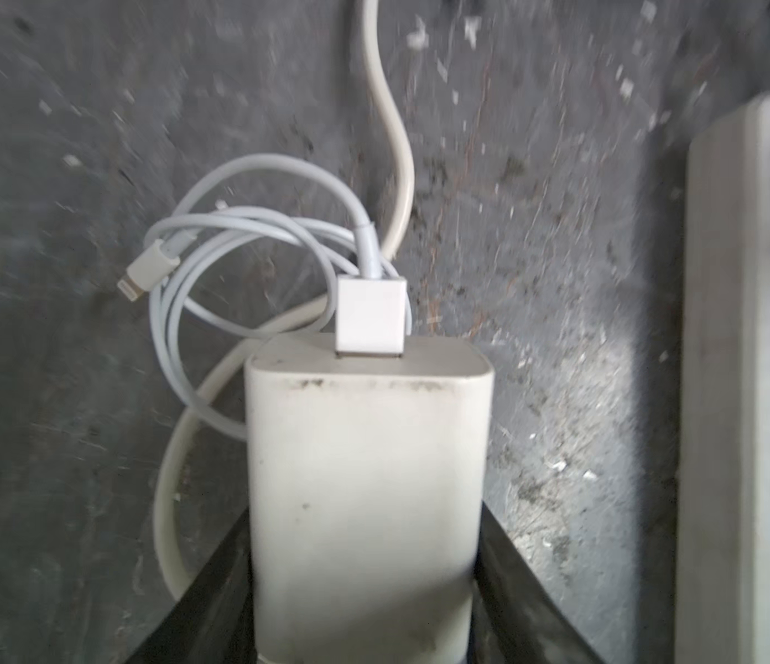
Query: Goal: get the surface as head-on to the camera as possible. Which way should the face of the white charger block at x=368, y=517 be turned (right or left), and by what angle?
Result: turn it 1° left
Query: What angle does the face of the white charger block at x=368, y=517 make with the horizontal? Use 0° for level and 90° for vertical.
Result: 14°
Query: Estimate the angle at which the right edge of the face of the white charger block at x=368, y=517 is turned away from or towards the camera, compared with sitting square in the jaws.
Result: 1° towards the camera
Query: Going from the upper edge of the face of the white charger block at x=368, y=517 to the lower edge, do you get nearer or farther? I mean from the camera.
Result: farther
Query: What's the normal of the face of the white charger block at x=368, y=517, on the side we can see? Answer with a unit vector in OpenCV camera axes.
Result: [0.05, 0.20, -0.98]
